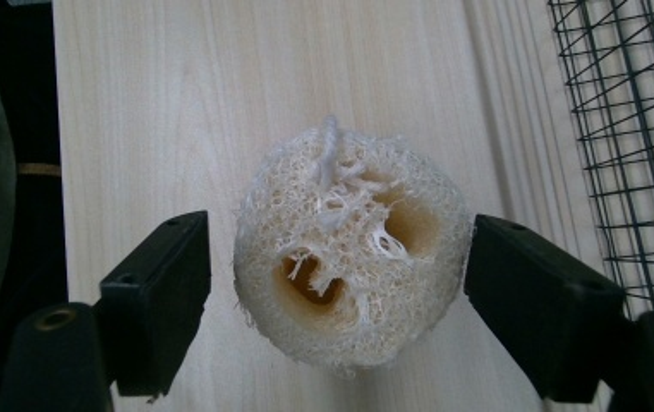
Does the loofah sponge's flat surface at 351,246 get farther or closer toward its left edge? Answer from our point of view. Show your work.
Normal (right, down, forward): x=0.08, y=0.05, z=-1.00
Result: closer
